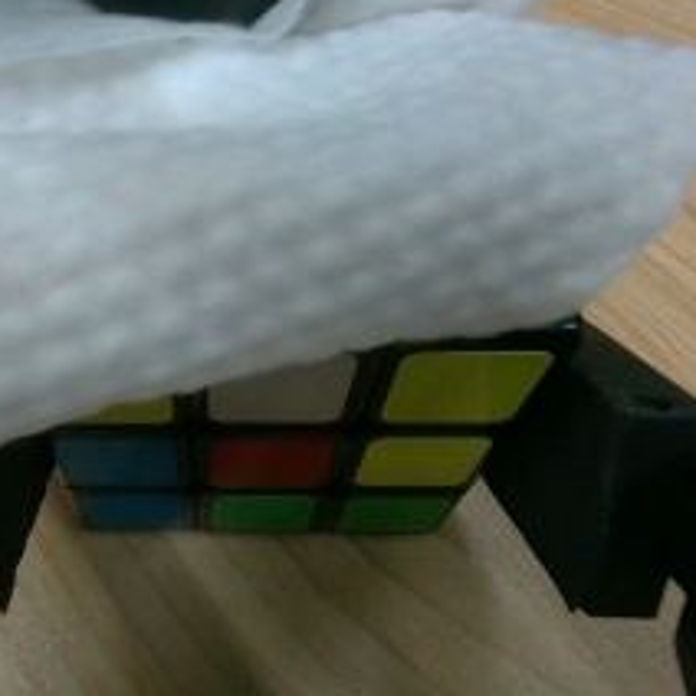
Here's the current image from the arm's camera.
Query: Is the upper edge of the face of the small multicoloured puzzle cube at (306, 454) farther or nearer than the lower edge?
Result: Nearer.
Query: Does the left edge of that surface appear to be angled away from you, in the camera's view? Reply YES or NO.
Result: NO
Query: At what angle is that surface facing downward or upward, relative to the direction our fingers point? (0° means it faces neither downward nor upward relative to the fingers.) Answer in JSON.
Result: {"direction": "down", "degrees": 29}
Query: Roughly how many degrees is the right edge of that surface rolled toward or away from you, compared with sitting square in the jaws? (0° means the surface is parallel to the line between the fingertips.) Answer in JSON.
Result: {"direction": "none", "degrees": 0}
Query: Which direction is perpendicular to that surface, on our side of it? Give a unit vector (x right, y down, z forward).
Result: [0.14, 0.78, -0.61]
